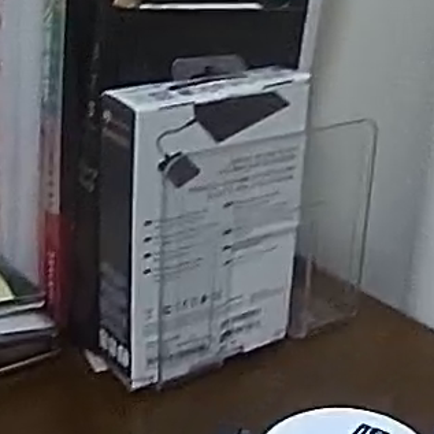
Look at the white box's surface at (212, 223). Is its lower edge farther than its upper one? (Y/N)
Y

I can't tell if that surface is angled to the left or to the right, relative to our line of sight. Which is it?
Right

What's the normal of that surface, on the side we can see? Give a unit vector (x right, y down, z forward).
x=0.59, y=0.34, z=-0.73

